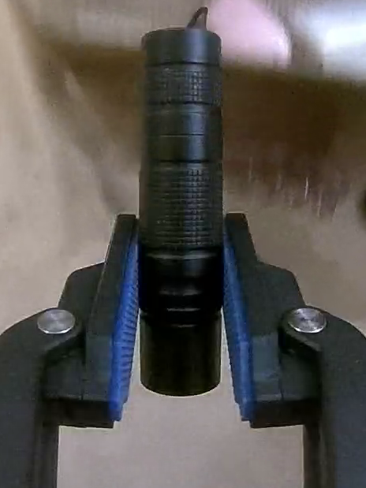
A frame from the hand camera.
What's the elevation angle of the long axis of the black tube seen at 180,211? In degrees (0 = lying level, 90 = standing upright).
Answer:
13 degrees.
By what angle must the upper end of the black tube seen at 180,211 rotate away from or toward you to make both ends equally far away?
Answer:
Turn it 4 degrees away from me.
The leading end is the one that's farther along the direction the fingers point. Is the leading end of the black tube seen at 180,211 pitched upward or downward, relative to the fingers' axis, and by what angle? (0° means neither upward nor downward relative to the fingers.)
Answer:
65 degrees upward.
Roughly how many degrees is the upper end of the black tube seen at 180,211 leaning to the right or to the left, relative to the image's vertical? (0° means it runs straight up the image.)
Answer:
0 degrees.
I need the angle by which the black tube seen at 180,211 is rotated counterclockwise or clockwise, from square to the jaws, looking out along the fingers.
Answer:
0 degrees.
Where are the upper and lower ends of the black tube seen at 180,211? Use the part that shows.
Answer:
180,26 and 181,395
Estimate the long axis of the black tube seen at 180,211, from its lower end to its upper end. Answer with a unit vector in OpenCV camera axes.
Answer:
x=0.00, y=-0.99, z=-0.13
